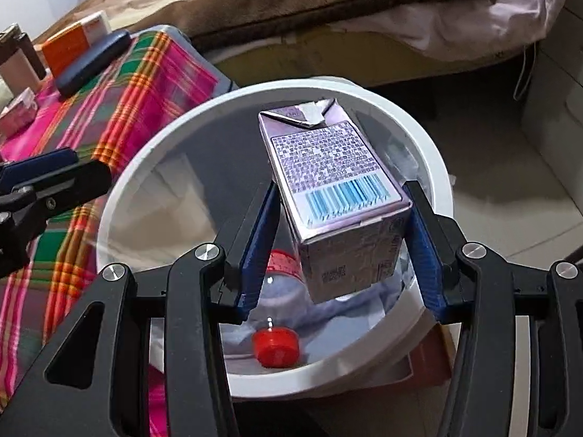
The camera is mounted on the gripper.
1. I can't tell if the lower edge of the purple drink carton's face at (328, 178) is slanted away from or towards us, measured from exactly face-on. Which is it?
Towards
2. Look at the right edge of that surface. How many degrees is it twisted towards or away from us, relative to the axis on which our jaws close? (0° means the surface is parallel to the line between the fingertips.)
2 degrees towards
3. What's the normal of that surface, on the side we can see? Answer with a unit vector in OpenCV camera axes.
[-0.12, -0.57, -0.81]
